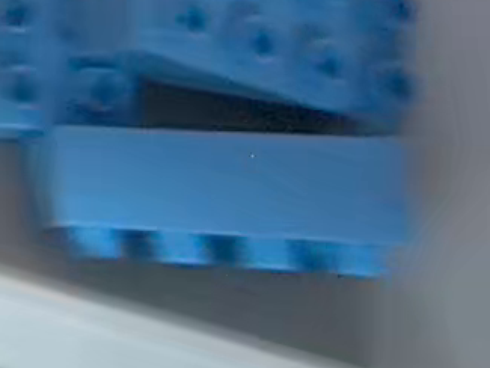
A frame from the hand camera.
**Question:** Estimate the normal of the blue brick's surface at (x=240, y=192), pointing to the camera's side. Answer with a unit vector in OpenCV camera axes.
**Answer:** x=0.39, y=-0.08, z=-0.92

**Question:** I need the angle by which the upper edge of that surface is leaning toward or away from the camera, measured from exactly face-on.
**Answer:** away by 5 degrees

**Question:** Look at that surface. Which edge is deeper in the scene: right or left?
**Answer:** right

